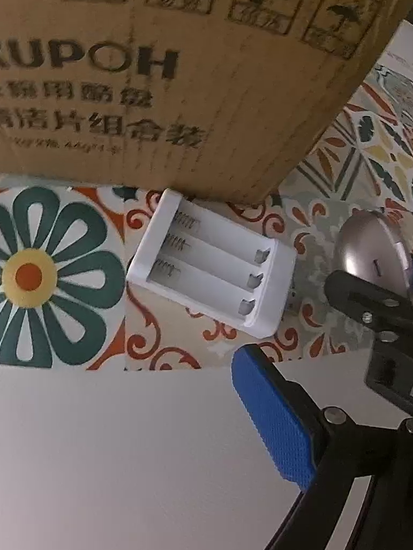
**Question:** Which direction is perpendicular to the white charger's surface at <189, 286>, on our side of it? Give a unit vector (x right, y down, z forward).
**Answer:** [0.33, -0.23, -0.92]

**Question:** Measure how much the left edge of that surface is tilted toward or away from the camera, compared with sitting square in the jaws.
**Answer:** toward by 1°

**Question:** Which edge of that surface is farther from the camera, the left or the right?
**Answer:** right

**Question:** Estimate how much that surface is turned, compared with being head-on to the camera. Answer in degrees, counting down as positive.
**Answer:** -12

